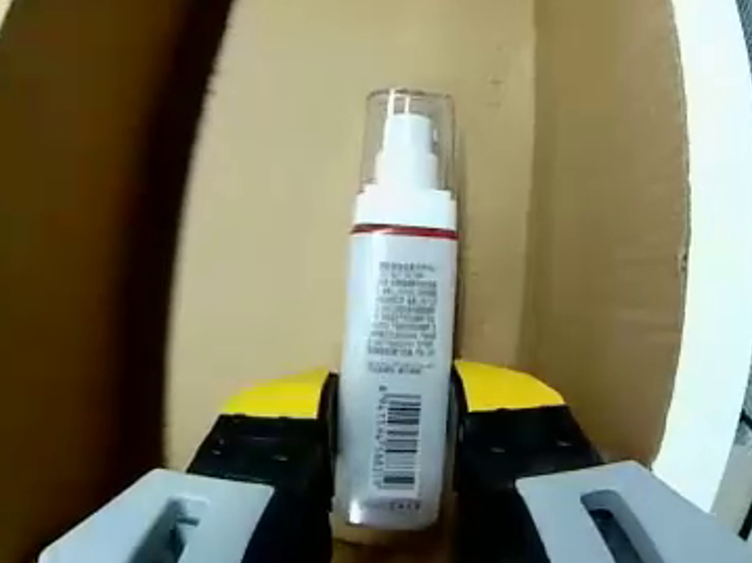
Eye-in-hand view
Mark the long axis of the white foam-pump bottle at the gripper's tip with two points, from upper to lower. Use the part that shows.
<412, 89> and <385, 529>
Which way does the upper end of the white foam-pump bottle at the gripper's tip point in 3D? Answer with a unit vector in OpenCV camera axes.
x=0.07, y=-0.99, z=0.10
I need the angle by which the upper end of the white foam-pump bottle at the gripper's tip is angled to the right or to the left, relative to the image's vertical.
To the right by 3 degrees
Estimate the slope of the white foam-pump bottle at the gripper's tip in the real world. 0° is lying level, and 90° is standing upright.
9 degrees
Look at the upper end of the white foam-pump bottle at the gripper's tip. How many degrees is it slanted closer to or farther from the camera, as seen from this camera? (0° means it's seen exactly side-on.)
Farther from the camera by 3 degrees
